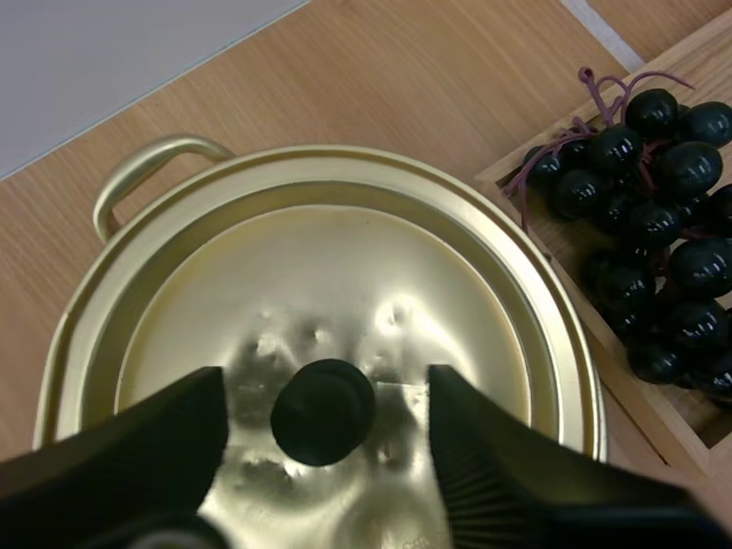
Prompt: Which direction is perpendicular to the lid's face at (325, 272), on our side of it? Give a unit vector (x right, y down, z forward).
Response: [0.03, -0.21, -0.98]

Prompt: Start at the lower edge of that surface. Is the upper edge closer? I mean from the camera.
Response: no

